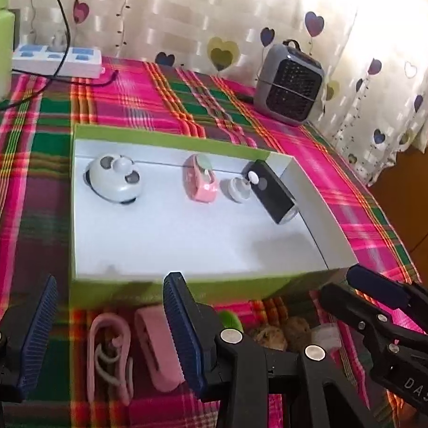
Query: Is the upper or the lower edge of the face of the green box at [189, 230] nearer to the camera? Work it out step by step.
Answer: Normal (right, down, forward): (0.41, -0.64, -0.65)
Result: Lower.
